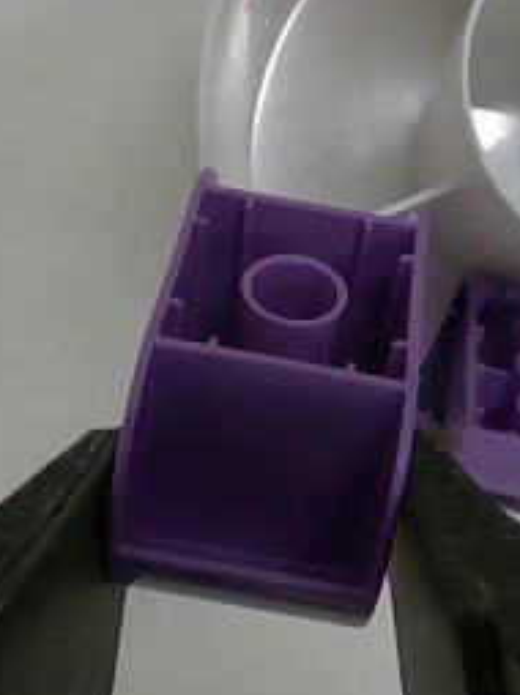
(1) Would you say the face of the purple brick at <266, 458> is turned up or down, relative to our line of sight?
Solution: Down.
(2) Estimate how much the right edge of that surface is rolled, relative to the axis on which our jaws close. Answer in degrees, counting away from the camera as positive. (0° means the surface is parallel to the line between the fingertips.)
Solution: -4
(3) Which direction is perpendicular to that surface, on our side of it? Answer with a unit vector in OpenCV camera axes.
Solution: (-0.10, 0.32, -0.94)
